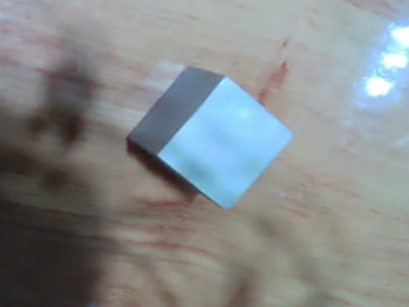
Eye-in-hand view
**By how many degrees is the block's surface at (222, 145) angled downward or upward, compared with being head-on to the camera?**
13 degrees down

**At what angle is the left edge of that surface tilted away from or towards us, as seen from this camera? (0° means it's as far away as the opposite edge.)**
23 degrees towards

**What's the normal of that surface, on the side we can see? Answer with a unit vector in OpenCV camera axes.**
[0.37, 0.22, -0.90]

